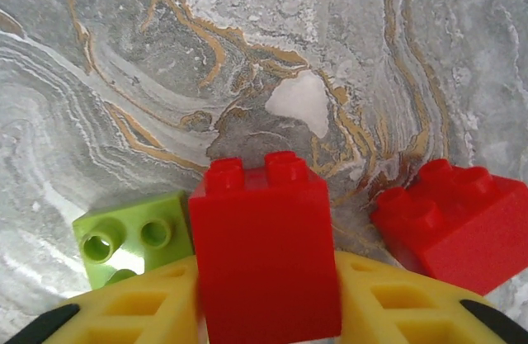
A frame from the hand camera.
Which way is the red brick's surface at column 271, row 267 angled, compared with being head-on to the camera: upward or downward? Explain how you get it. Normal (right, down, forward): [0.06, 0.18, -0.98]
Result: down
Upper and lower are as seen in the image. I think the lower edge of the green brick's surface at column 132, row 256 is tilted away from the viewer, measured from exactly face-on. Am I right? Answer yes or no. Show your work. Normal (right, down, forward): [0.02, 0.11, -0.99]
Result: yes
